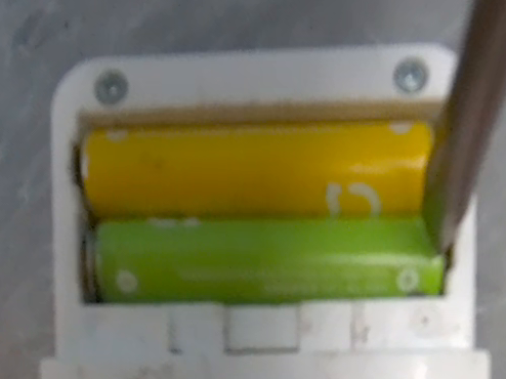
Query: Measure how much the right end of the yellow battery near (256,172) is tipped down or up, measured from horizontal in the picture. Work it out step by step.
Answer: Ends: right (430,168); left (81,176)
Result: Up by 1°
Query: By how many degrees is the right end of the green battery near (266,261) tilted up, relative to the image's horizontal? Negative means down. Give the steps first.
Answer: Ends: right (444,261); left (88,261)
Result: 0
